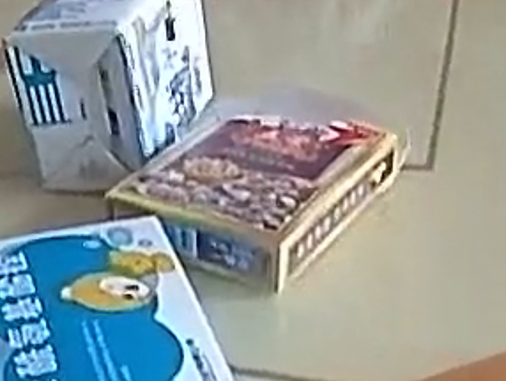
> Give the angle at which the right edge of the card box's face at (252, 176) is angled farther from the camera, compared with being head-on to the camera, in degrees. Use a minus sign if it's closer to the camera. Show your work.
Normal (right, down, forward): x=0.02, y=-0.86, z=-0.51
Result: 2
